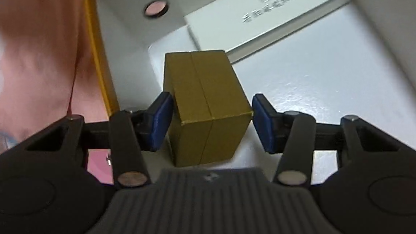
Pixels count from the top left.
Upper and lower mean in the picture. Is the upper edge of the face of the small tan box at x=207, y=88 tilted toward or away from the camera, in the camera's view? Away from the camera.
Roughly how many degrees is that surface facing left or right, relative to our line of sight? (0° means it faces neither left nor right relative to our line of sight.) 7 degrees right.
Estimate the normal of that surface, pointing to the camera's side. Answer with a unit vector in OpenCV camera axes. x=0.09, y=-0.54, z=-0.83
